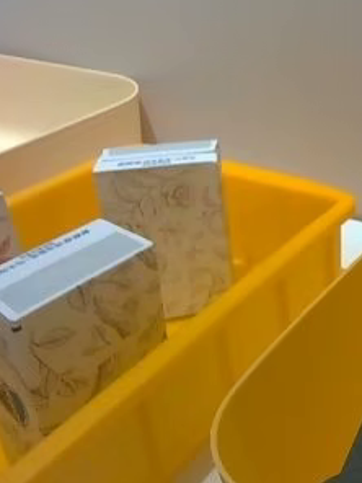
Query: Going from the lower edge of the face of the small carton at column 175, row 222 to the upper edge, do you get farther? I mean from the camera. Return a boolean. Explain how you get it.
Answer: Normal (right, down, forward): [-0.04, 0.49, -0.87]
Result: False
